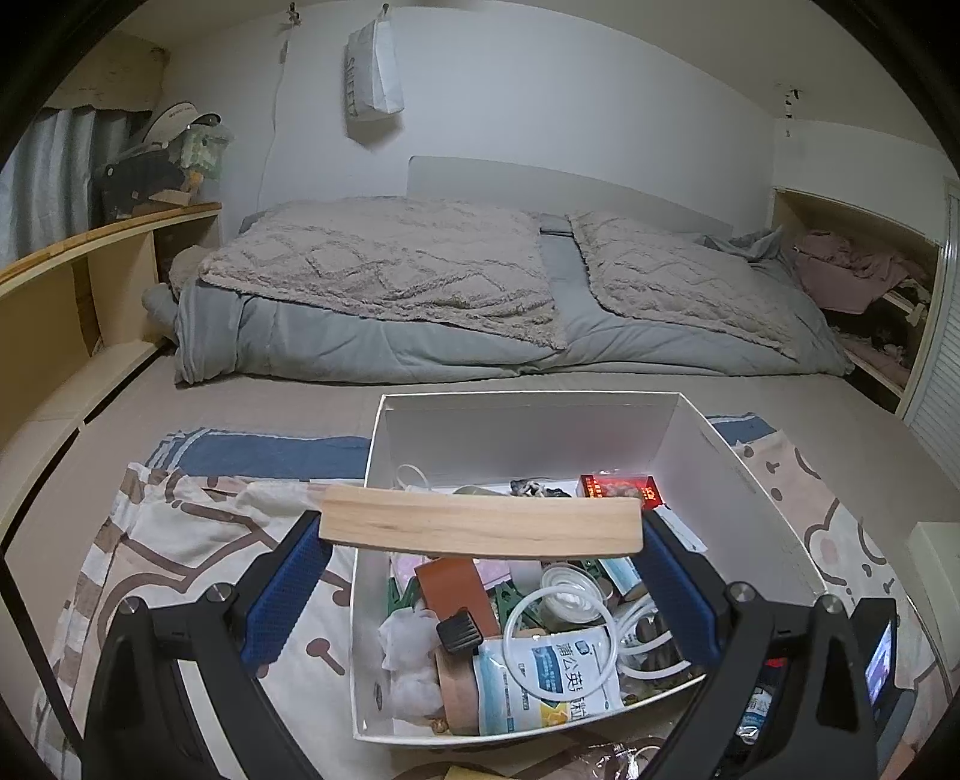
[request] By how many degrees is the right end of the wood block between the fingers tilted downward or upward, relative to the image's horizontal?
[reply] 3 degrees down.
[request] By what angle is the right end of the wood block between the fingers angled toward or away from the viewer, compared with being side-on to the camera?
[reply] 2 degrees toward.
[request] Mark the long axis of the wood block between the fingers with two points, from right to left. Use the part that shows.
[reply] (x=642, y=526) and (x=320, y=512)
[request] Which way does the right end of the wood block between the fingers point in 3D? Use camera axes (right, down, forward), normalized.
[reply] [1.00, 0.03, -0.04]
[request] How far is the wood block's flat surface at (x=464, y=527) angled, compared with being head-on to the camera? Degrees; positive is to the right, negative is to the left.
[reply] -3
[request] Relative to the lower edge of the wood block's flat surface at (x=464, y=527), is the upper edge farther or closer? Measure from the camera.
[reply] Farther.
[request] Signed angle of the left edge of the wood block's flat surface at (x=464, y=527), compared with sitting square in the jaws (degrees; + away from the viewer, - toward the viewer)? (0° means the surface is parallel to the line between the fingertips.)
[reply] 2
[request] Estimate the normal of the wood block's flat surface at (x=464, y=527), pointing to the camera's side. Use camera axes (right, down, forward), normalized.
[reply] [-0.02, -0.58, -0.82]
